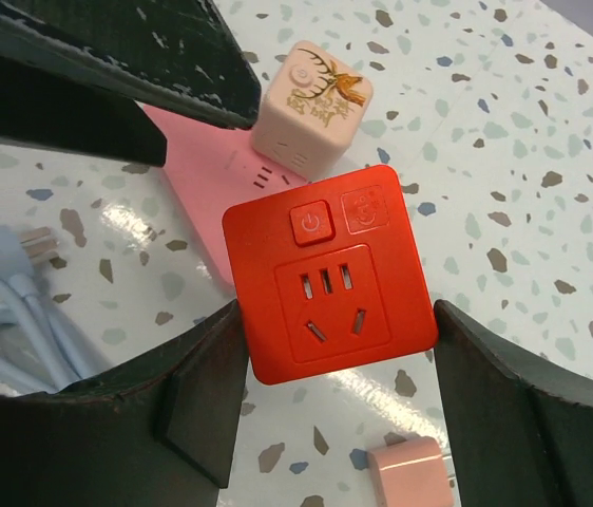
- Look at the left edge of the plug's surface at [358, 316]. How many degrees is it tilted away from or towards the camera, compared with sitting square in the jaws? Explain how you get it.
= Normal (right, down, forward): x=-0.18, y=-0.12, z=-0.98
Line between the fingertips: x=0.99, y=0.00, z=-0.12
Result: away from the camera by 3°
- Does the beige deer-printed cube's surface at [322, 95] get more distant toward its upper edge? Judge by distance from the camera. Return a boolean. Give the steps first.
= Normal (right, down, forward): x=0.25, y=-0.22, z=-0.94
Result: true
